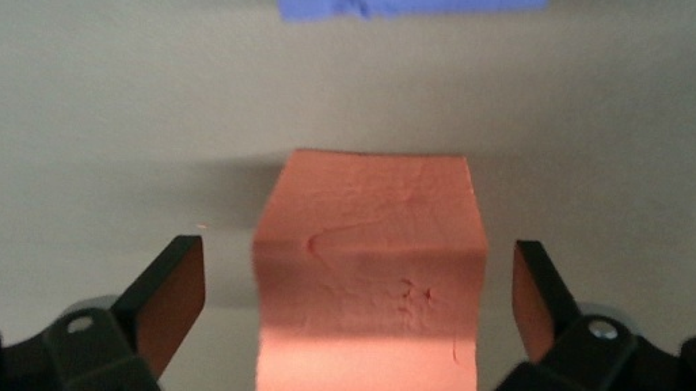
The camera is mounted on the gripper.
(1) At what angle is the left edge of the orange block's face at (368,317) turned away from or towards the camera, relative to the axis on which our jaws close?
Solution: 0°.
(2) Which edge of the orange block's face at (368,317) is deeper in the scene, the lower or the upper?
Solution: Lower.
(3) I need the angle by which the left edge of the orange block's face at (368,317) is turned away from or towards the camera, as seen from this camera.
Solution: 2° away.
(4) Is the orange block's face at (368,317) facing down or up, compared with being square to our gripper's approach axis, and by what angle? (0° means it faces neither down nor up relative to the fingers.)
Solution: 8° down.
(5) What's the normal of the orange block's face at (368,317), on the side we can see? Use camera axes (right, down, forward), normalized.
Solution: (-0.07, 0.45, -0.89)
